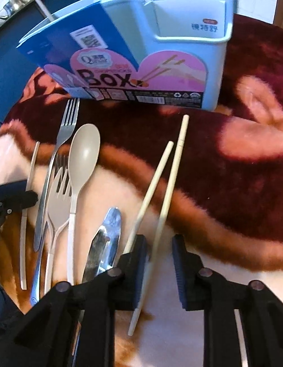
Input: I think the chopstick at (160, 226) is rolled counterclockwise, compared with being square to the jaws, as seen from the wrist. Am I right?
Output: No.
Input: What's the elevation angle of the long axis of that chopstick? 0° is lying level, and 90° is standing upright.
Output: 1 deg.
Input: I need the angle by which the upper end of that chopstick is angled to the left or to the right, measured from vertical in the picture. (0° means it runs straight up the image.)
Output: To the right by 14 deg.
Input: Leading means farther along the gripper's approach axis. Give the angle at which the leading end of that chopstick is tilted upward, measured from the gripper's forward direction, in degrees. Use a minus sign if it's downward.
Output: 68
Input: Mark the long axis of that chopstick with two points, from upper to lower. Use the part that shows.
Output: (187, 114) and (131, 336)
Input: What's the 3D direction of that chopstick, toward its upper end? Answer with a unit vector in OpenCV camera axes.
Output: (0.26, -0.95, 0.17)
